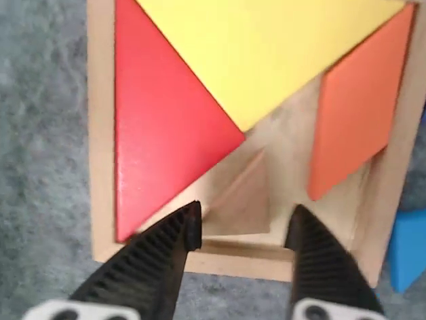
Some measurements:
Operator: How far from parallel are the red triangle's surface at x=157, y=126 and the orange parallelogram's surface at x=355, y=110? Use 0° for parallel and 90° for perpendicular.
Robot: 2 degrees
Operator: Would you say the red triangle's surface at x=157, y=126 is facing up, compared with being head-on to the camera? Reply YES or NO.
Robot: NO
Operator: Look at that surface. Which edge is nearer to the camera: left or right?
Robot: Right
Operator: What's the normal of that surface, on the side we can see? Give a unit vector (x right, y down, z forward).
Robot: [-0.09, 0.27, -0.96]
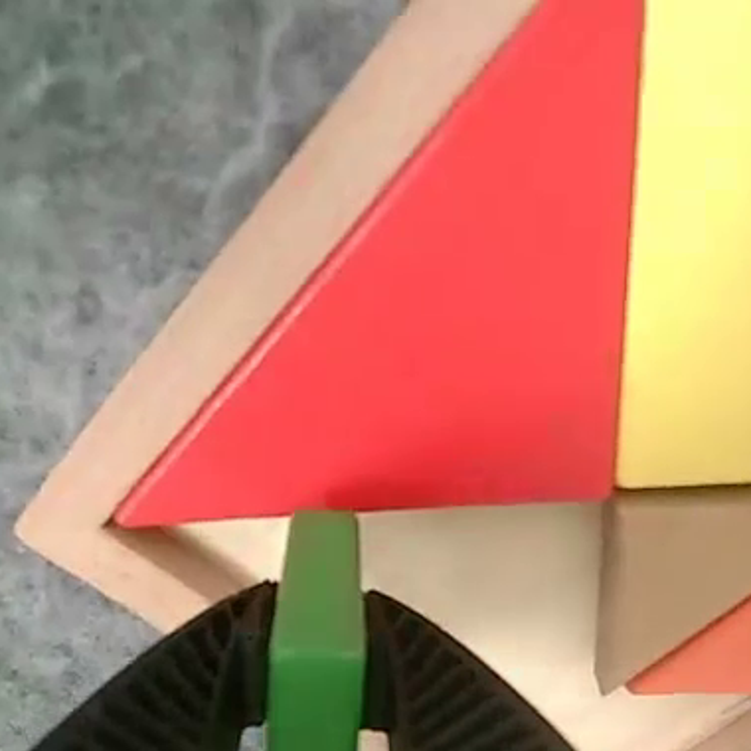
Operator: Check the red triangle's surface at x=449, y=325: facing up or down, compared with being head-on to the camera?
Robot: Down
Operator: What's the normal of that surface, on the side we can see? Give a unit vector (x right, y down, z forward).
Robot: [-0.04, 0.38, -0.92]
